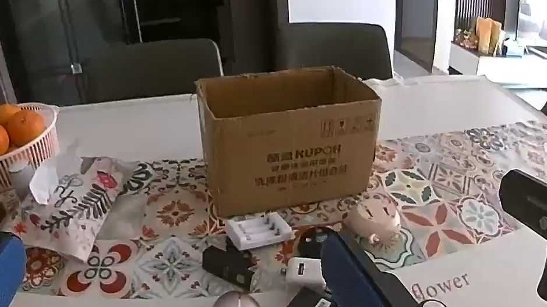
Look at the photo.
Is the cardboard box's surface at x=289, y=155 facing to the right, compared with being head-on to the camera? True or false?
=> True.
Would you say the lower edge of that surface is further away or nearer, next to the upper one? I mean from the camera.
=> Further away.
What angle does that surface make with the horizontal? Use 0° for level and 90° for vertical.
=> 89 degrees.
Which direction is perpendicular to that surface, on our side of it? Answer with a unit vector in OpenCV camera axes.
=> (0.28, 0.52, -0.81)
